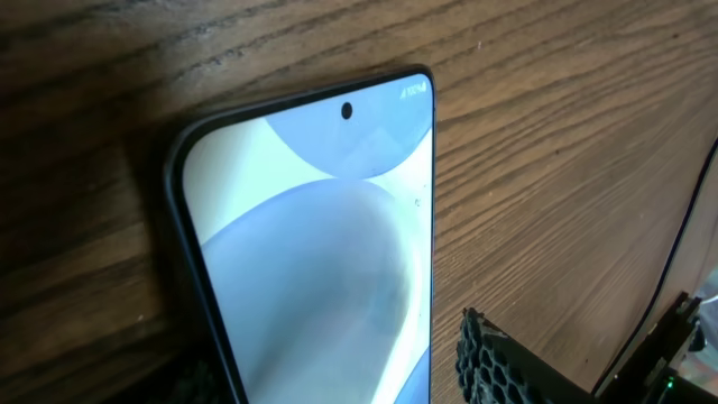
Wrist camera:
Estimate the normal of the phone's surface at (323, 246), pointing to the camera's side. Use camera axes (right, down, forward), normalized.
x=0.61, y=0.25, z=-0.75
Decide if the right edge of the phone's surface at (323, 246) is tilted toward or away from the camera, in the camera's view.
Away from the camera.
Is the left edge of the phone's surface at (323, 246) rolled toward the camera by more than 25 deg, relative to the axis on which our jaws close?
Yep.
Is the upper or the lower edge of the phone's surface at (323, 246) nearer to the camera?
The upper edge.
